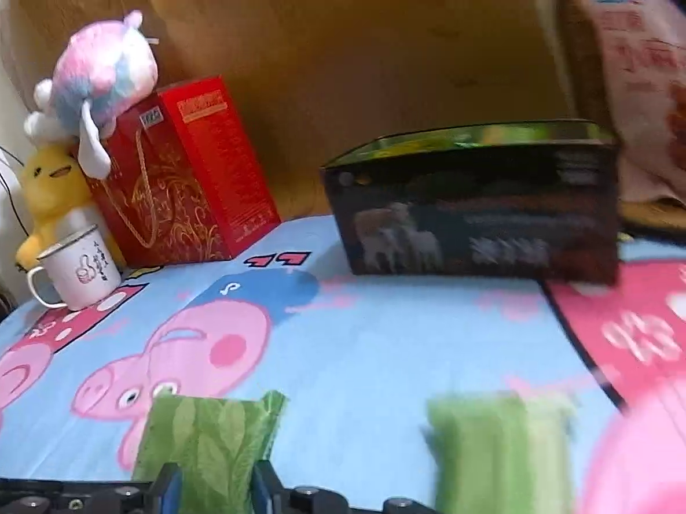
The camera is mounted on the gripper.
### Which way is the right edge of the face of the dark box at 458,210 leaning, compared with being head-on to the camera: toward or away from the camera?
Toward the camera

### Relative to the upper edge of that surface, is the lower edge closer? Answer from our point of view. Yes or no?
No

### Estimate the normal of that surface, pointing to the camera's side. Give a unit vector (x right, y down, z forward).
x=-0.45, y=0.41, z=-0.79

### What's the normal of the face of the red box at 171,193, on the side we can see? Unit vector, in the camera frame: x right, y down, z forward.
x=-0.42, y=0.46, z=-0.79

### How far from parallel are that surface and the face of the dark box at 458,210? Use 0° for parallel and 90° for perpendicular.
3°

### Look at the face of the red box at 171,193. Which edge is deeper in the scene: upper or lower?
The lower edge

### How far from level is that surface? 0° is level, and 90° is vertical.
89°

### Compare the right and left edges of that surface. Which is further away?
The left edge

